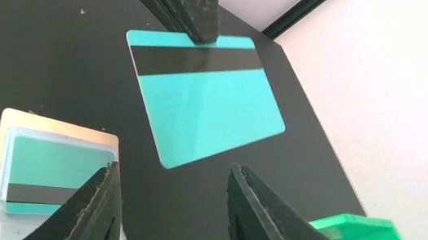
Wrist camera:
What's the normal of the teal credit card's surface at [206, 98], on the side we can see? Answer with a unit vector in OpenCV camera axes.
[0.69, -0.29, -0.66]
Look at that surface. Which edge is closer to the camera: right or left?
Left
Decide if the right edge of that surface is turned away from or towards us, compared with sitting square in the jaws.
Away
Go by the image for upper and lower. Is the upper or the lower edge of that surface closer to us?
Lower
